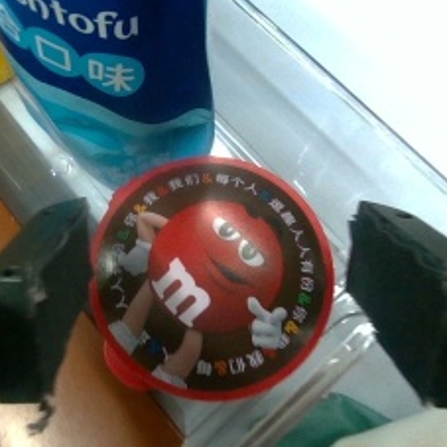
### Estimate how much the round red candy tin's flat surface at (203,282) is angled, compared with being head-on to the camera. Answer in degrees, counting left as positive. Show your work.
Normal (right, down, forward): (0.11, -0.23, -0.97)
Result: -4

